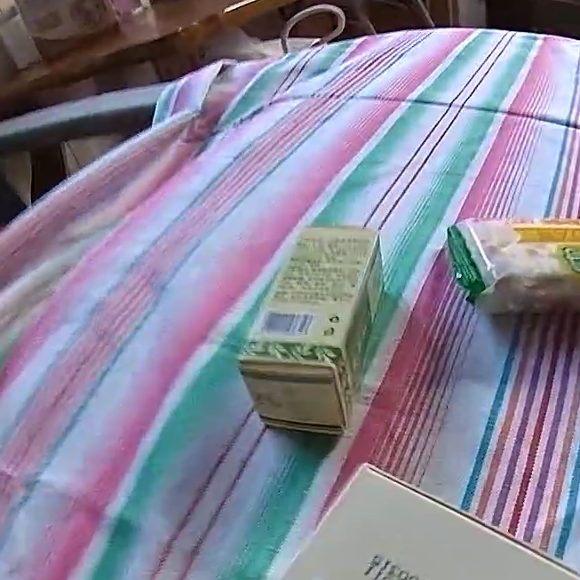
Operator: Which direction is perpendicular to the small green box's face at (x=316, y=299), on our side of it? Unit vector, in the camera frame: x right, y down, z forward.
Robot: (-0.16, -0.75, -0.65)
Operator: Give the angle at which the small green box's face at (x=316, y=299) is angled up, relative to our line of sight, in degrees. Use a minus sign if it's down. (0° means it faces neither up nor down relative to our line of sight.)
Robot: 48
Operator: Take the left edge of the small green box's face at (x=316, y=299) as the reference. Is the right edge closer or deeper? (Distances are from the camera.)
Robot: closer
